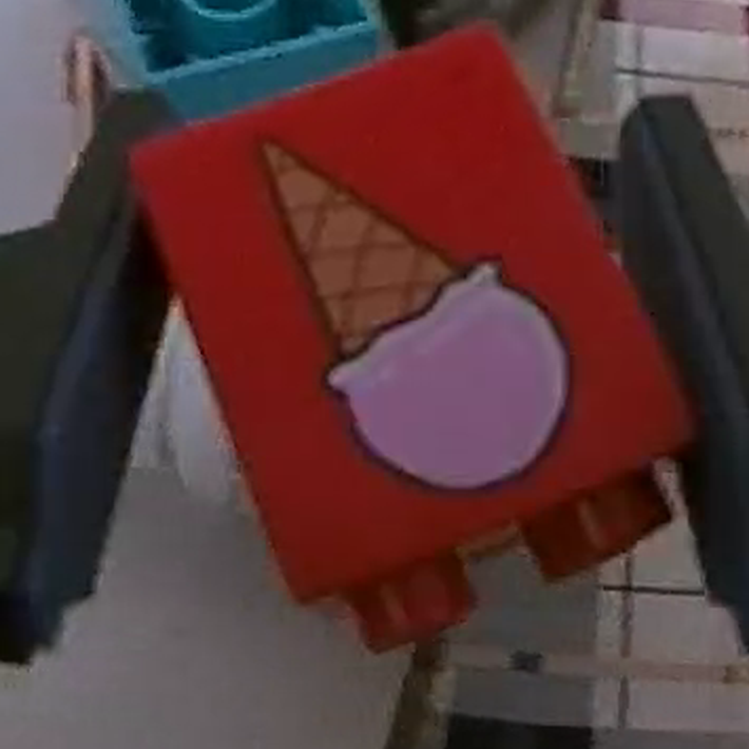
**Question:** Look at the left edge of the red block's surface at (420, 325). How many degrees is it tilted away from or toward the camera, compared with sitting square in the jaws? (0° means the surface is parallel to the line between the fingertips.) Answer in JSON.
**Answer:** {"direction": "away", "degrees": 2}

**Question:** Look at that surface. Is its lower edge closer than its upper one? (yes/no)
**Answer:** Yes

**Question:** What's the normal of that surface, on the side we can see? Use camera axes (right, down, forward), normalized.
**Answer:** (-0.03, -0.21, -0.98)

